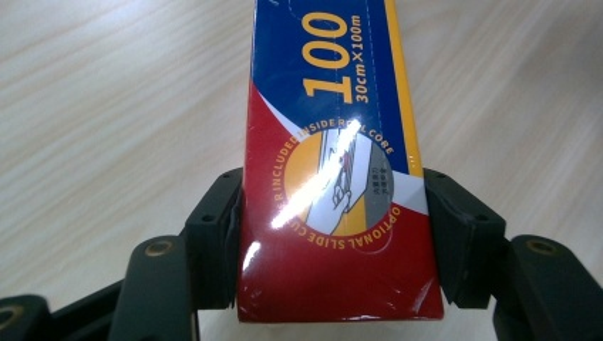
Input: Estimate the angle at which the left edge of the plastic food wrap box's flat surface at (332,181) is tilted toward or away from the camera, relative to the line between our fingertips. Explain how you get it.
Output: Normal (right, down, forward): (-0.02, -0.29, -0.96)
Line between the fingertips: (1.00, 0.00, 0.00)
Result: 1 degree away from the camera
